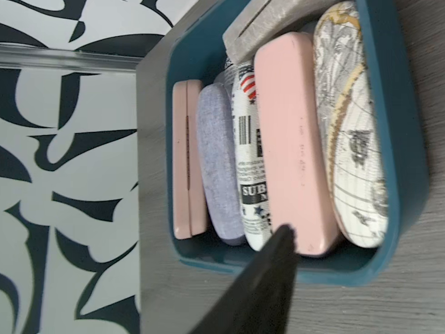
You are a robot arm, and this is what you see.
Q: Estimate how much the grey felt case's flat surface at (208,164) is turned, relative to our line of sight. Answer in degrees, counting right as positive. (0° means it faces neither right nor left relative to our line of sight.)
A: -57
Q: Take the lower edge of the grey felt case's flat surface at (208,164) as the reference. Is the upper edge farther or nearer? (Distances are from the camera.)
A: nearer
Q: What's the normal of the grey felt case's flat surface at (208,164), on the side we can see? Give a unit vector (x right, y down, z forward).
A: x=-0.80, y=0.20, z=-0.56
